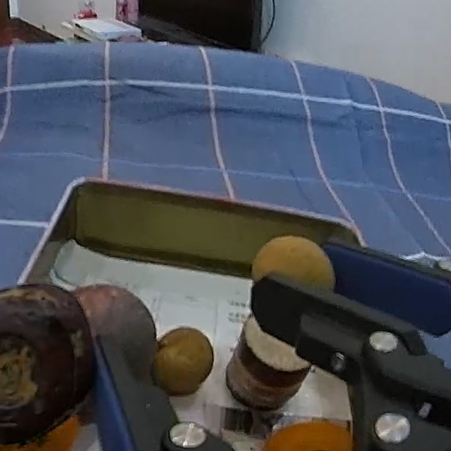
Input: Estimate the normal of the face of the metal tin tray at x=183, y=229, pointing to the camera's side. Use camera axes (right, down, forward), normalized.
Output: (-0.01, 0.59, -0.81)
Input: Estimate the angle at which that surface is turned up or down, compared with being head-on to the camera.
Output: Down by 37 degrees.
